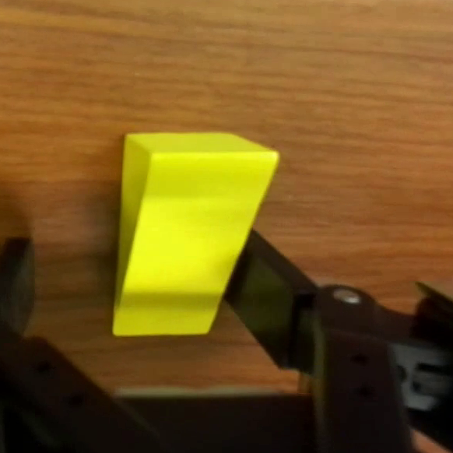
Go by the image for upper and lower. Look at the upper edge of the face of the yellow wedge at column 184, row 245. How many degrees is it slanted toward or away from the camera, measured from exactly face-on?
toward the camera by 36°
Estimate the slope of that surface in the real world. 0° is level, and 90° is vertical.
16°
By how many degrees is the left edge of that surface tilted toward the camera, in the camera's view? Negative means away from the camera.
13
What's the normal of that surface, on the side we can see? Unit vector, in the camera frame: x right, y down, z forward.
[0.24, 0.55, -0.80]
